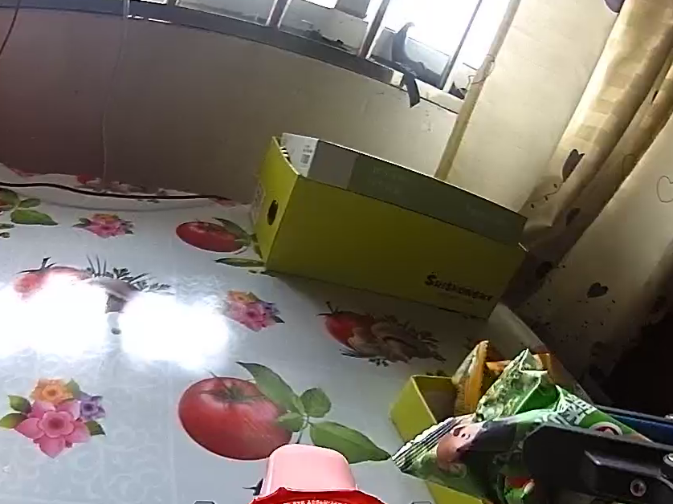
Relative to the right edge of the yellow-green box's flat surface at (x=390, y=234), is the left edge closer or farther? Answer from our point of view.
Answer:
Closer
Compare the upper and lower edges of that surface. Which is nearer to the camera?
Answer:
Upper
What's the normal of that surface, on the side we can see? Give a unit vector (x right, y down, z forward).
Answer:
(0.23, 0.47, -0.85)
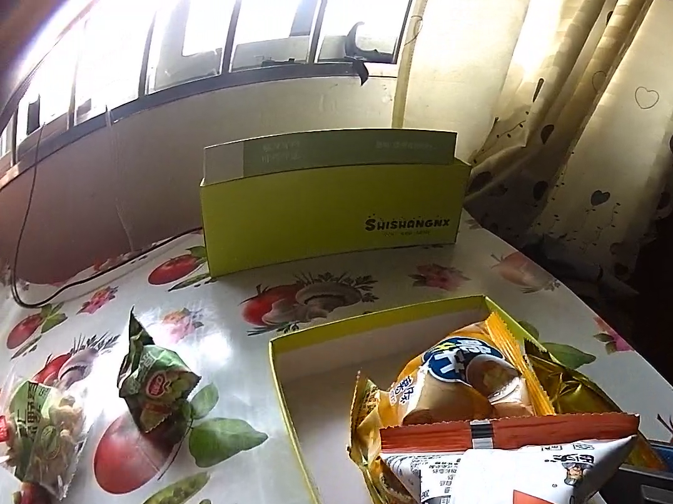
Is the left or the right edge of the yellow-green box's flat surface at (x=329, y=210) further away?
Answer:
Right
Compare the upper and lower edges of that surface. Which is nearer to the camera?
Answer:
Upper
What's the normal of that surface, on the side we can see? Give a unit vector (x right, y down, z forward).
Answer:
(0.18, 0.41, -0.89)
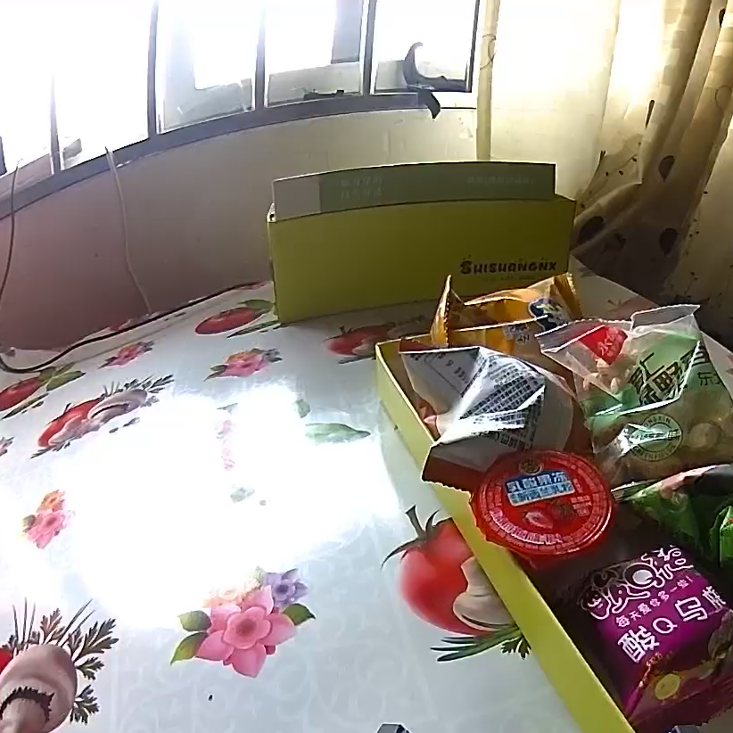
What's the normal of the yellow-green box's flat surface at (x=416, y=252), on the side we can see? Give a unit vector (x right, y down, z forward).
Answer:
(0.15, 0.42, -0.89)
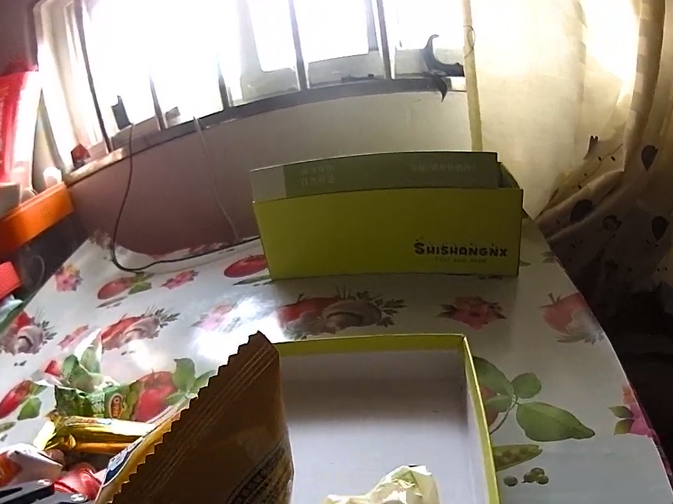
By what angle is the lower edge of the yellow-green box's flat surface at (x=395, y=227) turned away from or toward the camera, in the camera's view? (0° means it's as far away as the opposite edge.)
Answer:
20 deg away
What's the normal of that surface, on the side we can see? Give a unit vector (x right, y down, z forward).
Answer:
(-0.22, 0.40, -0.89)
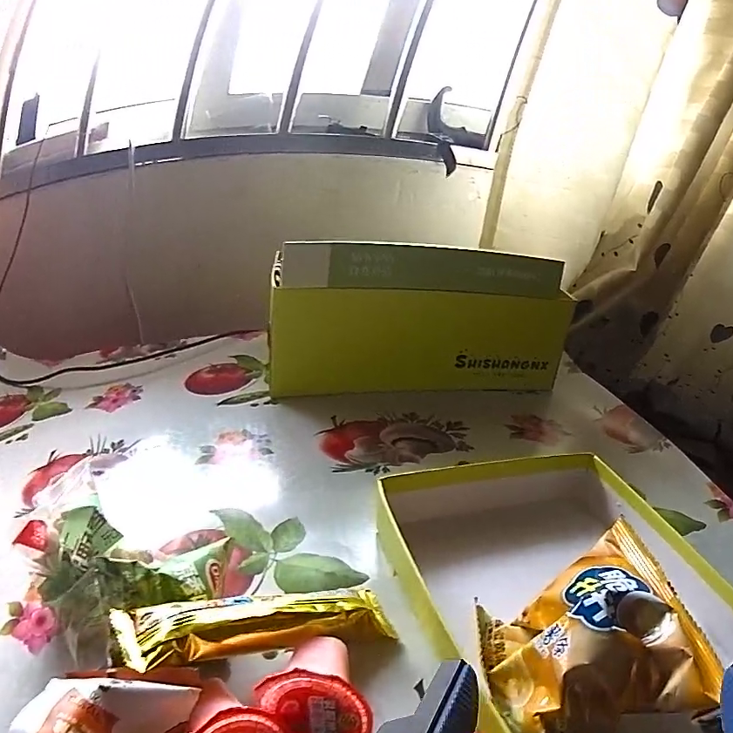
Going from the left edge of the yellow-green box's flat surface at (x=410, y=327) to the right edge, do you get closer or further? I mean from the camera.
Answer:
Further
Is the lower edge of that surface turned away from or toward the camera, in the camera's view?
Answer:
Away
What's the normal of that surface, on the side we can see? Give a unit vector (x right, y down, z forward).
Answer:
(0.15, 0.41, -0.90)
